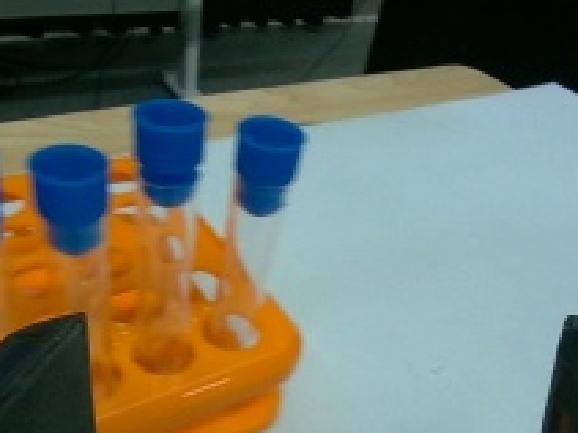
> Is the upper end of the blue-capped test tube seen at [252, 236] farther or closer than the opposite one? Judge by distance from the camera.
Closer.
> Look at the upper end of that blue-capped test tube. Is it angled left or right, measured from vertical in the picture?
Right.
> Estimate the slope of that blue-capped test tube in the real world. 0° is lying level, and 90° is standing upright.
85°.
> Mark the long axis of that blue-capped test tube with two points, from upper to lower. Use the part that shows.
[276, 117] and [229, 348]
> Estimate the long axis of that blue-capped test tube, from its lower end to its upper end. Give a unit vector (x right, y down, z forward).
x=0.20, y=-0.77, z=-0.61
